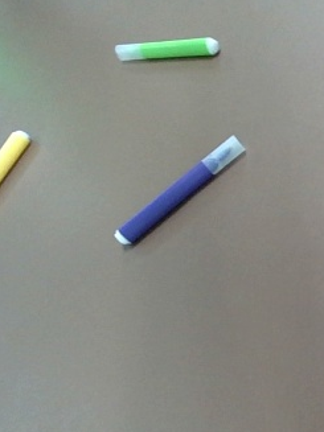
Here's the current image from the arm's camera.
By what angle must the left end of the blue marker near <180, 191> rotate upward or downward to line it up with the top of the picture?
Turn it 39° up.
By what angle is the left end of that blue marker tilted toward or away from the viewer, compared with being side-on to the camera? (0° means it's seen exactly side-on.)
5° away.
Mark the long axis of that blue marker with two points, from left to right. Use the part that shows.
<119, 241> and <239, 142>
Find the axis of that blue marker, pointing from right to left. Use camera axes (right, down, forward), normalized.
(-0.74, 0.66, 0.14)
